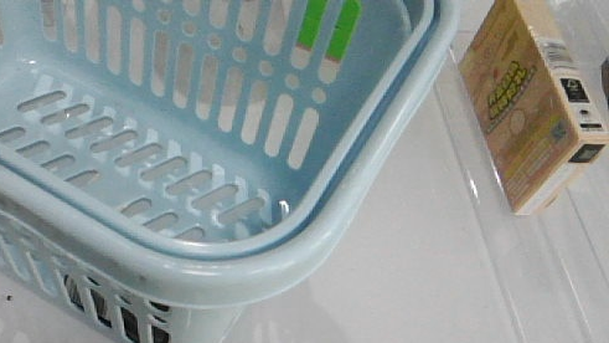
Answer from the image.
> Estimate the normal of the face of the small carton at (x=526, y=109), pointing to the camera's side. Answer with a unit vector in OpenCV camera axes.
(-0.96, -0.02, -0.28)
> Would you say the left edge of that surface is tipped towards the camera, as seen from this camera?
no
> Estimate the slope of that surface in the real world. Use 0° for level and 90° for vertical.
90°
